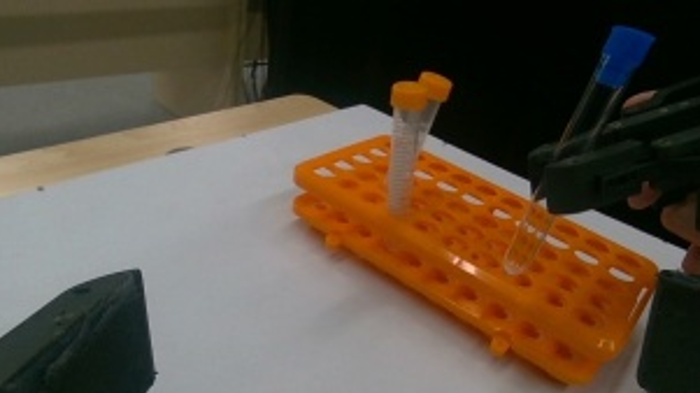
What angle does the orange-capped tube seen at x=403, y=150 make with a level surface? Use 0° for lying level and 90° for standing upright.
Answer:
82°
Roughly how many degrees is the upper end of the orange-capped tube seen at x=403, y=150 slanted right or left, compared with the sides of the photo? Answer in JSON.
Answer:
{"direction": "right", "degrees": 6}
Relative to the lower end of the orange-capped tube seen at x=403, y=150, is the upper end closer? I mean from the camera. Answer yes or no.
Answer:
yes
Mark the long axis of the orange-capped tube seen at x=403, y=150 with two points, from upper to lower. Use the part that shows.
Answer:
x=411, y=82 and x=396, y=215
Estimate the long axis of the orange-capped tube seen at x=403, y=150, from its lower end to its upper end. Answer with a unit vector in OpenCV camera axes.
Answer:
(0.04, -0.88, -0.48)
